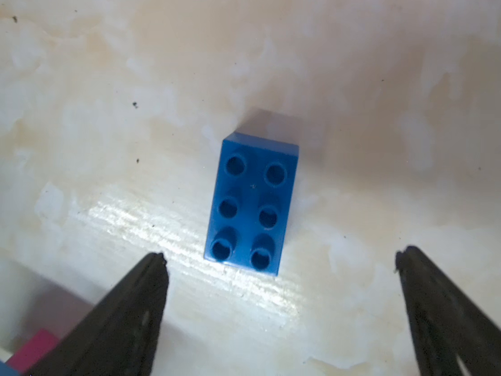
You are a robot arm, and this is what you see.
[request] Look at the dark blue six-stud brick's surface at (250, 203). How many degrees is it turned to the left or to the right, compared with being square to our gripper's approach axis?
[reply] 5 degrees to the left
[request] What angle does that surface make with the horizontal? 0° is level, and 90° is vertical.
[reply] 2 degrees
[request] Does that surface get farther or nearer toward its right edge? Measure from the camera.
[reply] nearer
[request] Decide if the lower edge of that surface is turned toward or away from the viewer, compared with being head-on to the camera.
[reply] away from the viewer
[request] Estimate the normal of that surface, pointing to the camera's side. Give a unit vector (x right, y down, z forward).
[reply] x=-0.19, y=0.29, z=-0.94
